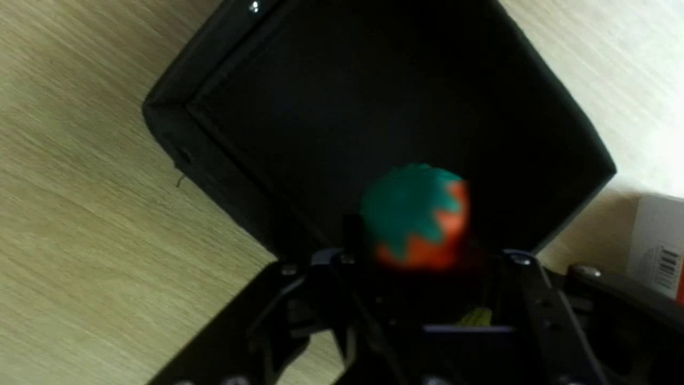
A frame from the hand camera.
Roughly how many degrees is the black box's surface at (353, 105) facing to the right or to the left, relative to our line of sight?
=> right by 6 deg
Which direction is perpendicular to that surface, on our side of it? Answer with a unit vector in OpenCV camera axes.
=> [0.07, 0.21, -0.97]
